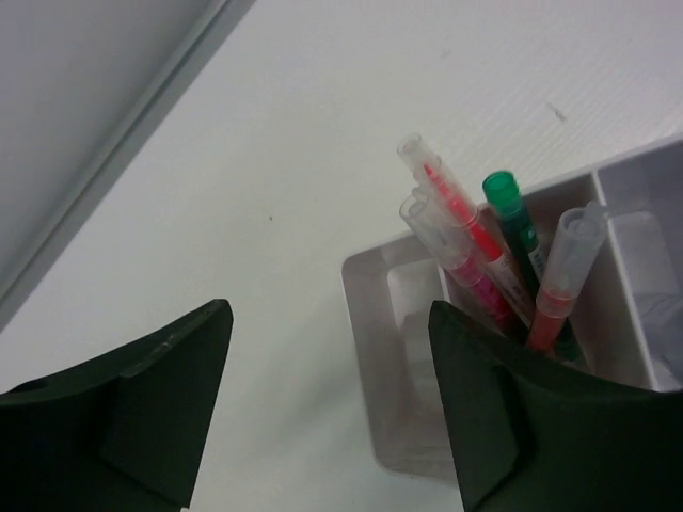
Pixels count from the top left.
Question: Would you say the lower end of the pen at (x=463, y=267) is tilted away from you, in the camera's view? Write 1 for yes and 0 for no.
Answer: 1

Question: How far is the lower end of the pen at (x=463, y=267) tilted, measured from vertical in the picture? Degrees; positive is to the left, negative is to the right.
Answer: -38

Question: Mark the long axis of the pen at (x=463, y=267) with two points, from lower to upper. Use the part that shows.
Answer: (x=523, y=344) and (x=407, y=195)

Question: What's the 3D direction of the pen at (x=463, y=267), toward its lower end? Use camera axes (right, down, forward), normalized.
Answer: (0.61, 0.60, 0.52)

